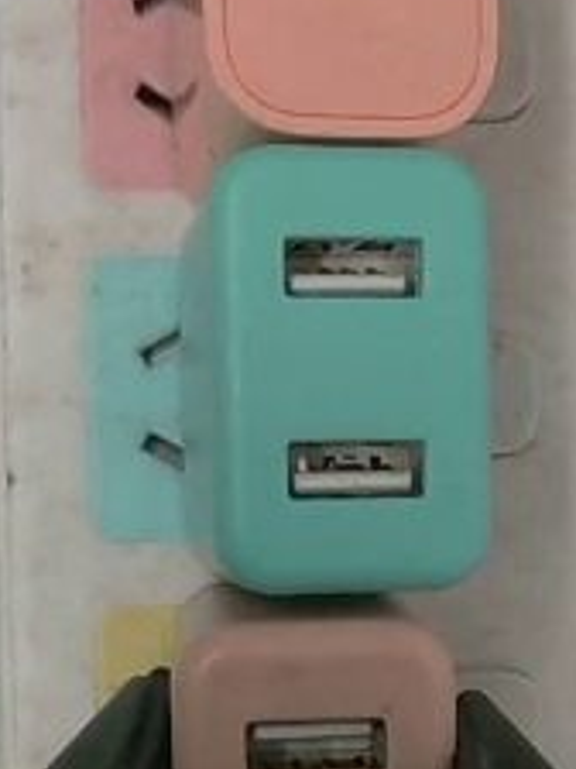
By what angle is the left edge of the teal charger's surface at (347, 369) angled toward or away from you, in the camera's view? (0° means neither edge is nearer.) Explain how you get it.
Normal (right, down, forward): [0.11, -0.08, -0.99]
Result: 9° toward

